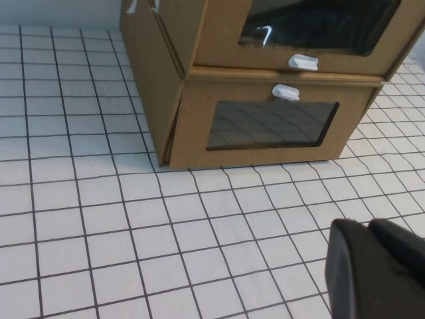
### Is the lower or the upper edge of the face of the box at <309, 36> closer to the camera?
upper

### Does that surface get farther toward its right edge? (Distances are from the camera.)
yes

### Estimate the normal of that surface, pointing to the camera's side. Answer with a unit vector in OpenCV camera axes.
x=0.33, y=0.67, z=-0.67

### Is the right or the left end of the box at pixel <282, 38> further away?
right

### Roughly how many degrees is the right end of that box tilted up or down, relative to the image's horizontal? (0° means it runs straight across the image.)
down by 2 deg

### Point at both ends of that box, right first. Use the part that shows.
<421, 43> and <156, 33>

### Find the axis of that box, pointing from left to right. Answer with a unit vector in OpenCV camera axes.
x=0.93, y=-0.08, z=0.37

